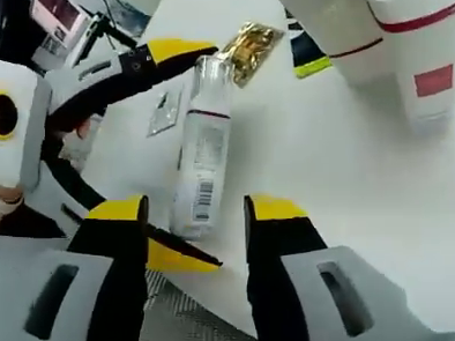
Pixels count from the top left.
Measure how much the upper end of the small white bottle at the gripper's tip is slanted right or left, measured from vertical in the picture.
right by 8°

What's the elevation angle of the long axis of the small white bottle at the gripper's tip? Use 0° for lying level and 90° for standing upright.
9°

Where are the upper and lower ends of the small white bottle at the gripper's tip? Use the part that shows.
[217, 57] and [191, 239]

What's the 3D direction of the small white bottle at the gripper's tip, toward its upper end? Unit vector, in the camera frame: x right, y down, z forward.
[0.12, -0.99, 0.04]

